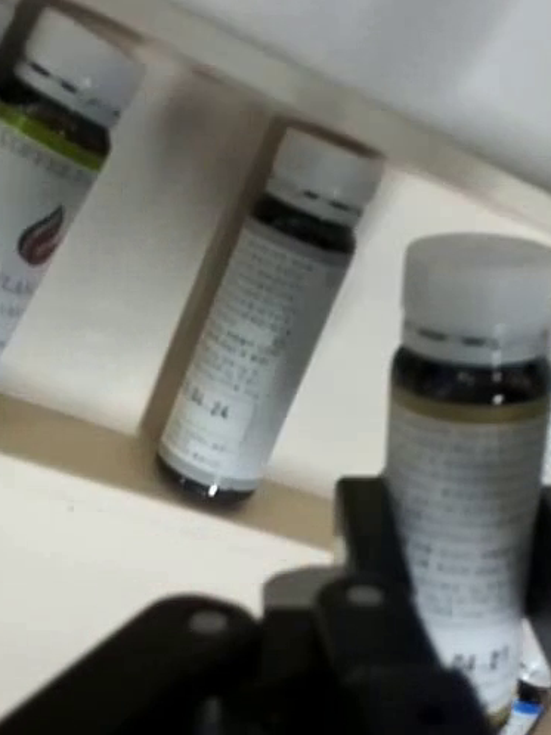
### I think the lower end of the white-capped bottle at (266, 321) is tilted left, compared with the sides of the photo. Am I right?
yes

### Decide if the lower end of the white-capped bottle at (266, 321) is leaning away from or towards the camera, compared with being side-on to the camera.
away

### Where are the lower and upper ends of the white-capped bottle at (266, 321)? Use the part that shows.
(196, 496) and (338, 140)

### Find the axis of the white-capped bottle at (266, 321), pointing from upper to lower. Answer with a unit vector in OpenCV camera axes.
[-0.37, 0.91, 0.22]

